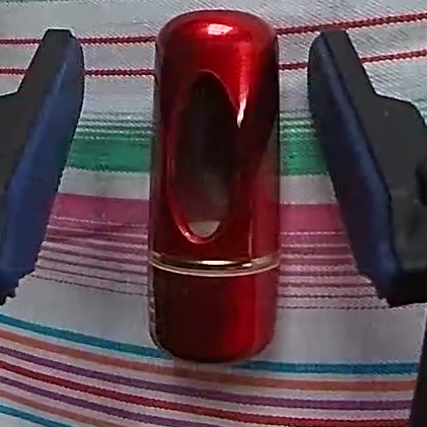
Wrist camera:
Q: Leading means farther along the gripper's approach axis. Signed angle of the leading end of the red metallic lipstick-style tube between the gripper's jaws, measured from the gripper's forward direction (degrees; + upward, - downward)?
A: 52
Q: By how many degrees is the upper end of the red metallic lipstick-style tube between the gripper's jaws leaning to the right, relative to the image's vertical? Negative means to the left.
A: 1
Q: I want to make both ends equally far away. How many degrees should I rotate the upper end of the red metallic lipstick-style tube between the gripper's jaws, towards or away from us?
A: turn it 6° away from us
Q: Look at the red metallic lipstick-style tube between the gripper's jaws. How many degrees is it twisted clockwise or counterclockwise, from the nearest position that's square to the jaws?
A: 1° CW
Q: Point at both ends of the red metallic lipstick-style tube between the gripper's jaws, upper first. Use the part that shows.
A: (216, 10) and (212, 363)
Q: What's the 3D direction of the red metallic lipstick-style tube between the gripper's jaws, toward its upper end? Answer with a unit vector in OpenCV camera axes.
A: [0.01, -0.99, -0.14]
